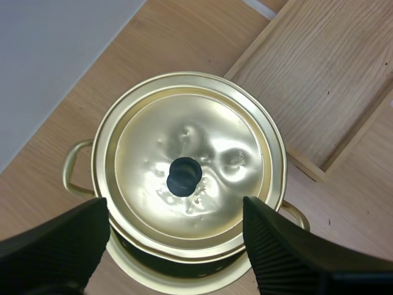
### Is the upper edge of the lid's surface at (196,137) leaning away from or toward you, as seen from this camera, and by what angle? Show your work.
Normal (right, down, forward): x=-0.08, y=0.08, z=-0.99
Result: Toward by 2°.

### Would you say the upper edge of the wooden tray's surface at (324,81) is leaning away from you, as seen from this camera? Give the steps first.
Normal (right, down, forward): x=-0.07, y=-0.08, z=-0.99
Result: Yes.

